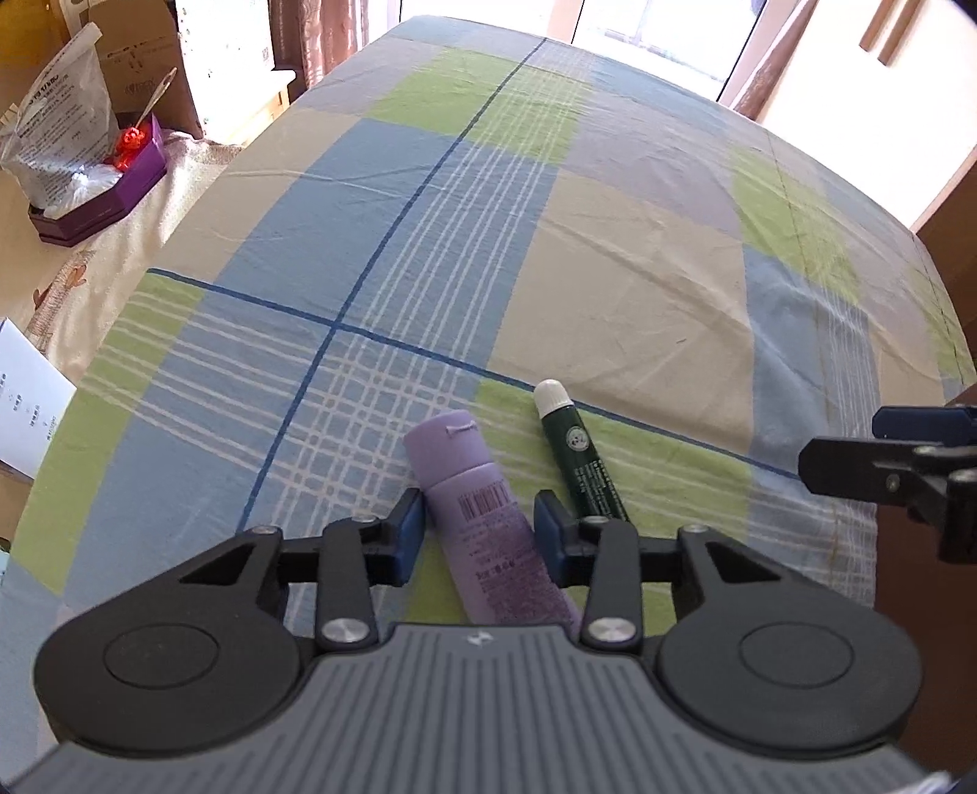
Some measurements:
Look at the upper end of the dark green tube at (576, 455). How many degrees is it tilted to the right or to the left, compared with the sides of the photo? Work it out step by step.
Ends: upper (543, 381); lower (608, 530)
Result: To the left by 23°.
